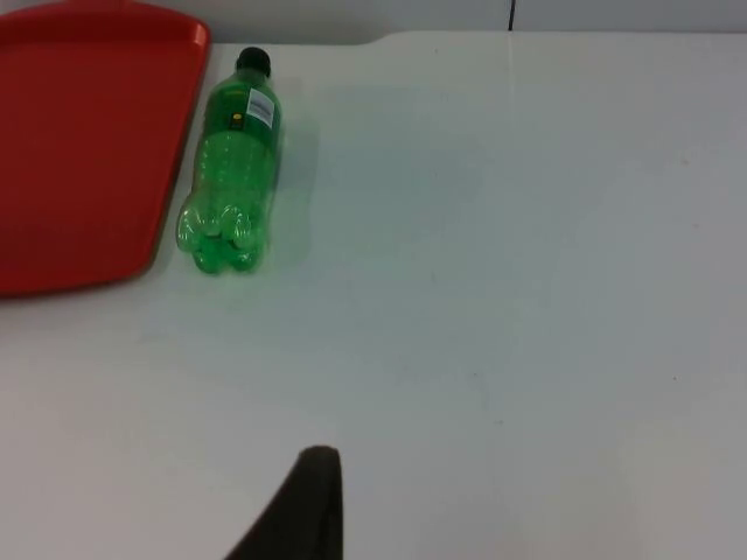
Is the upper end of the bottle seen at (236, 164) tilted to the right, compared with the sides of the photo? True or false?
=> true
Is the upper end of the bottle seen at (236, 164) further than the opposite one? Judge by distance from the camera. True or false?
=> true
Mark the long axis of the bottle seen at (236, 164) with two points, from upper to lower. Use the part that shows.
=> (256, 48) and (217, 274)
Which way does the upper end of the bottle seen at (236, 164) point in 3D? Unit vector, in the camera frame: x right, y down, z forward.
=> x=0.03, y=-0.83, z=0.55
